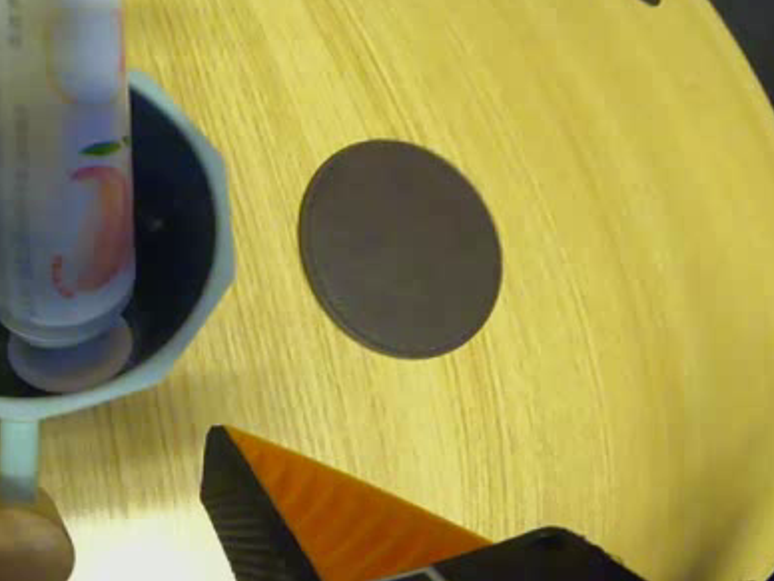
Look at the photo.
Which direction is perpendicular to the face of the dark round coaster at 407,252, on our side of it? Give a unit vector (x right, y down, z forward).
[0.50, -0.18, -0.85]

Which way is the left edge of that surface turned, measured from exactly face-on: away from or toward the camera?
Toward

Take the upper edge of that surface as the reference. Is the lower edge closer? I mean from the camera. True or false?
True

